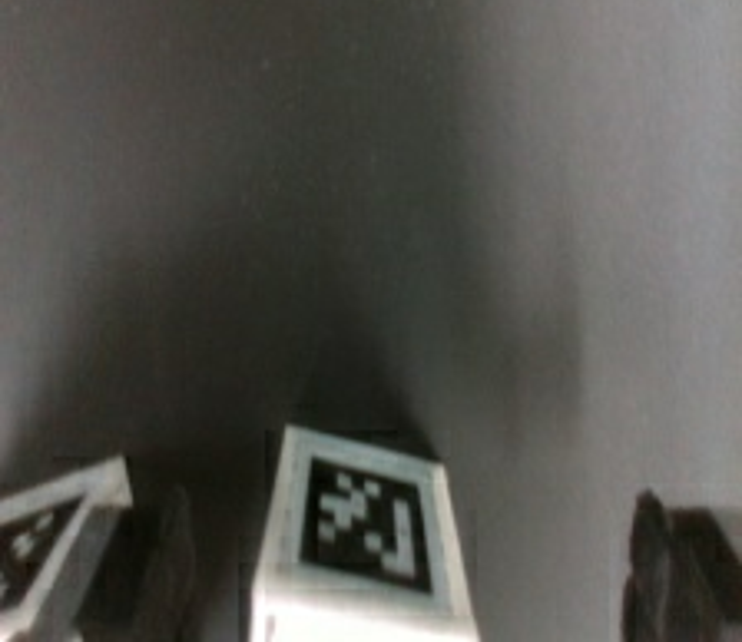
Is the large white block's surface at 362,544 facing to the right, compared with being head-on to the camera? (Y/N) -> Y
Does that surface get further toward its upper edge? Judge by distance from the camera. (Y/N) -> Y
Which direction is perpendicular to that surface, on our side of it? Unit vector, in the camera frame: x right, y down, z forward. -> x=0.15, y=-0.95, z=-0.29
